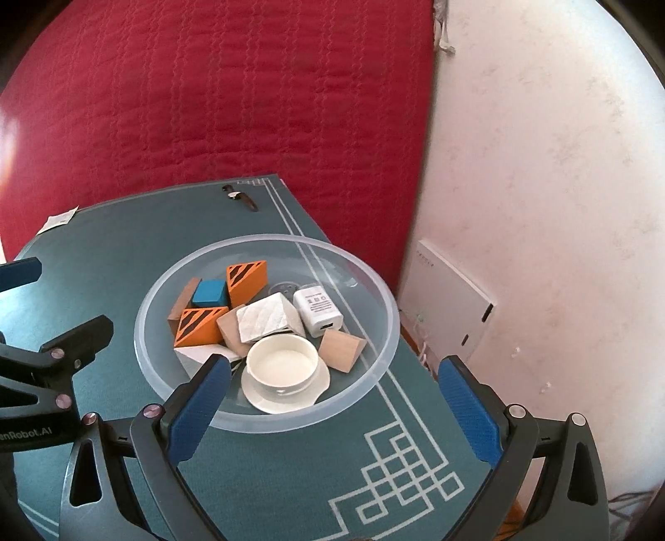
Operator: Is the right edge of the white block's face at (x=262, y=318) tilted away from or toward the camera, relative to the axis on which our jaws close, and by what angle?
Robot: toward by 13 degrees
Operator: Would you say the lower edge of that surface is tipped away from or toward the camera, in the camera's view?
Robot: toward
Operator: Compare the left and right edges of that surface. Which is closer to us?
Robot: right
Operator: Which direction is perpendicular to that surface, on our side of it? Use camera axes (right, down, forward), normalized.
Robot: [-0.22, -0.47, -0.85]
